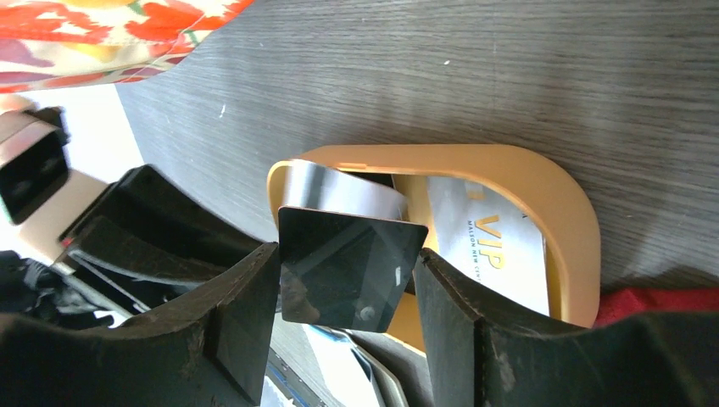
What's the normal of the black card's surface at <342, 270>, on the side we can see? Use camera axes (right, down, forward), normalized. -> [-0.08, 0.52, -0.85]
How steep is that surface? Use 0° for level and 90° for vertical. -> 41°.
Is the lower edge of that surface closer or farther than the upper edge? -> Farther.
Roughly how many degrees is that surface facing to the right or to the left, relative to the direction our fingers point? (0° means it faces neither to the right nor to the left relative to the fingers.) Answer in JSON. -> {"direction": "left", "degrees": 6}
